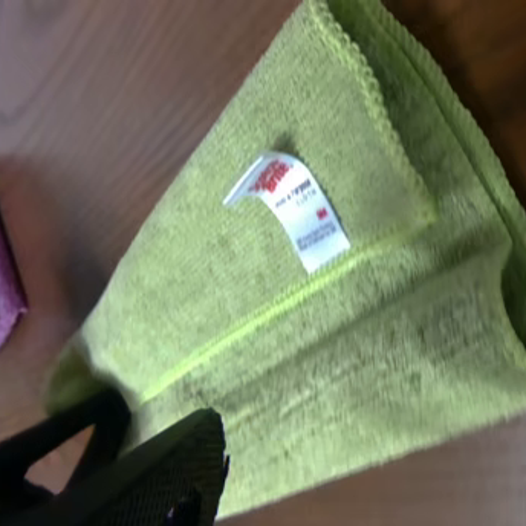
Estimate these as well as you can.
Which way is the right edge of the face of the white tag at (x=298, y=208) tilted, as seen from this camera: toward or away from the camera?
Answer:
Toward.
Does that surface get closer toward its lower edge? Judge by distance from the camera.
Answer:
No.
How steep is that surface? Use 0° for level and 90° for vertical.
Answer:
8°.
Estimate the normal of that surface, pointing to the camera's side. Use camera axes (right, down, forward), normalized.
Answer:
[-0.74, 0.29, -0.61]
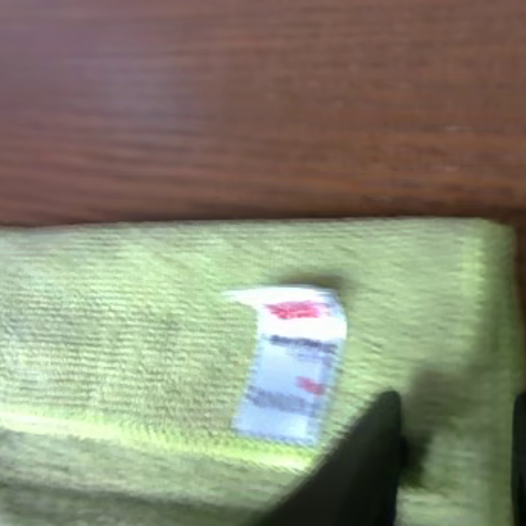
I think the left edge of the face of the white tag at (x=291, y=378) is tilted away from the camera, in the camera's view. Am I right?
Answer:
Yes.
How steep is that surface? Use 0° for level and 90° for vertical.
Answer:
6°.
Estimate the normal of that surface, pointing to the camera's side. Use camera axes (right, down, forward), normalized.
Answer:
[-0.63, -0.23, -0.74]
